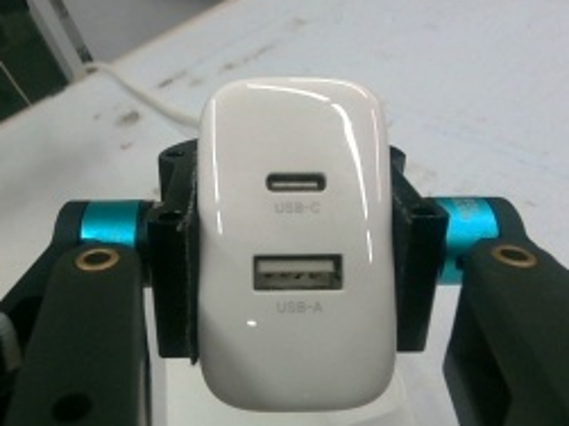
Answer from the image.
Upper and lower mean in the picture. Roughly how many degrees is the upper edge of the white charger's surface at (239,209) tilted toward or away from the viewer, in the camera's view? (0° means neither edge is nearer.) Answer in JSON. {"direction": "away", "degrees": 9}
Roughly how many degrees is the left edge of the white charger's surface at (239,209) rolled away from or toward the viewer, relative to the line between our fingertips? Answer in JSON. {"direction": "away", "degrees": 4}
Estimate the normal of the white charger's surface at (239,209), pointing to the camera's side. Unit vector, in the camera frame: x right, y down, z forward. x=0.03, y=-0.15, z=-0.99
